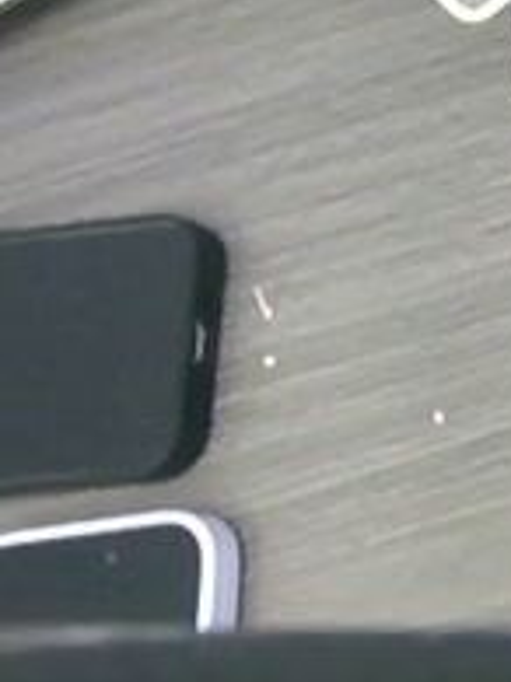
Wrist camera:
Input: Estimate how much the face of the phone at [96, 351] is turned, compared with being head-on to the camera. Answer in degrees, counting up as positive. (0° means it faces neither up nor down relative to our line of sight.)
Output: 15
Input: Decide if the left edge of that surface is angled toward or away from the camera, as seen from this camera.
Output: away
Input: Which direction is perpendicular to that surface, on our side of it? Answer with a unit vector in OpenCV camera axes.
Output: [-0.61, -0.19, -0.77]
